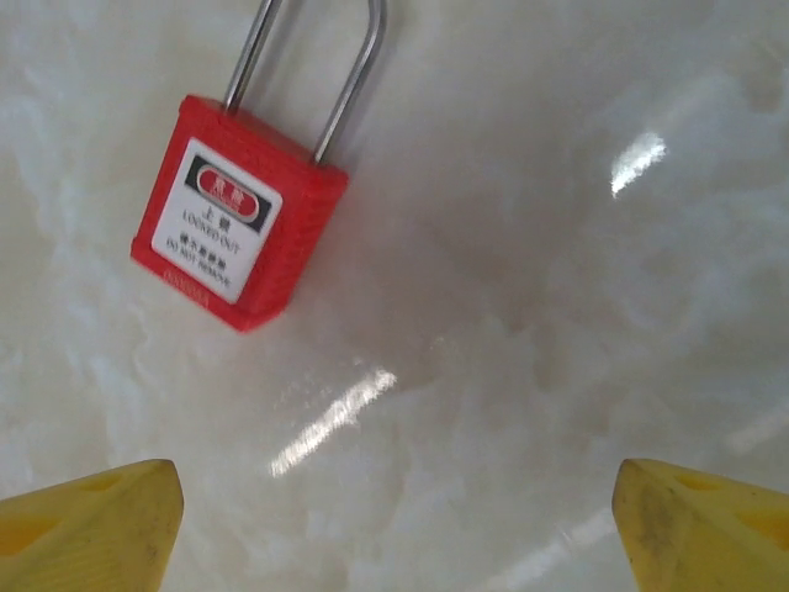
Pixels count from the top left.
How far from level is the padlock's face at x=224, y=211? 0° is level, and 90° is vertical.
2°.
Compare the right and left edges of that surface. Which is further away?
Left.
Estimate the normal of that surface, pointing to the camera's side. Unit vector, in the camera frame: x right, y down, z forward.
x=-0.25, y=0.25, z=-0.94
